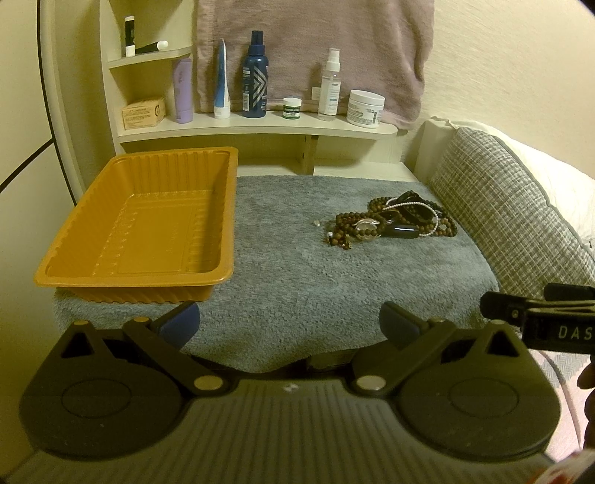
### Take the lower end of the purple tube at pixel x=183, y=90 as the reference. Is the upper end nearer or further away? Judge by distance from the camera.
Nearer

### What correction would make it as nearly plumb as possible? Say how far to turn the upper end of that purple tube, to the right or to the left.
Turn it 2 degrees to the left

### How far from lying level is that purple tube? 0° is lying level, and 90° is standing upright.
86 degrees

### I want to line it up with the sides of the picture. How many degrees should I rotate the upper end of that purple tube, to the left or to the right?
Turn it 2 degrees to the right

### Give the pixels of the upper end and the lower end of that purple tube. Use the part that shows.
x=182, y=58 and x=185, y=122

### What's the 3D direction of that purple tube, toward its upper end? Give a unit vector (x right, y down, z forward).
[0.09, -0.76, -0.64]

